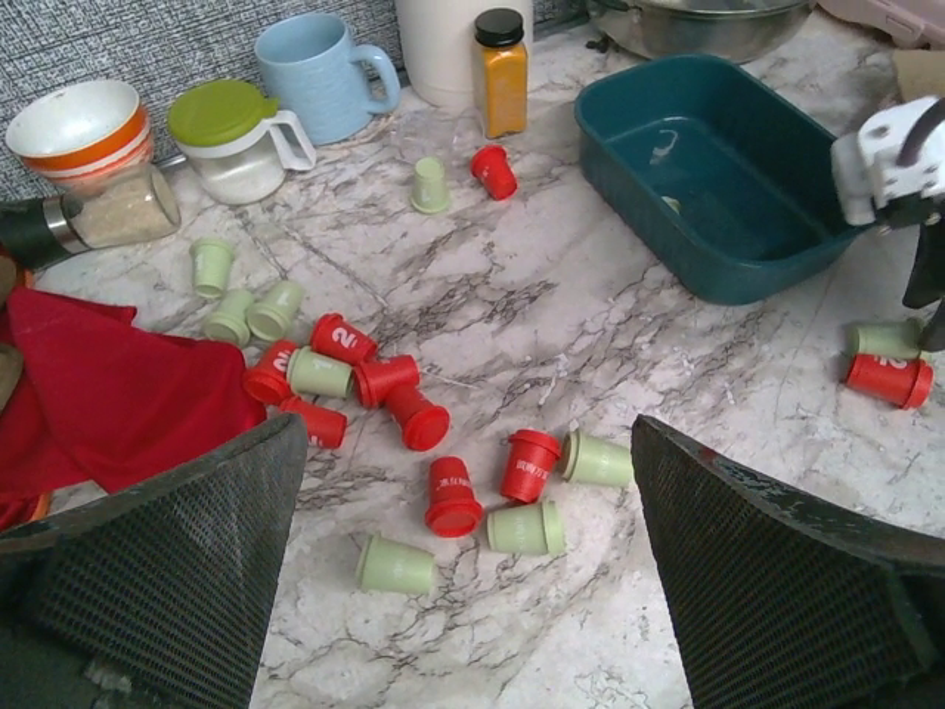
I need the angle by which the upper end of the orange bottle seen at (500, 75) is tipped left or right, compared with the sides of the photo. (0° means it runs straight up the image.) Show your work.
Ends: upper (495, 8); lower (504, 137)
Result: 4° left
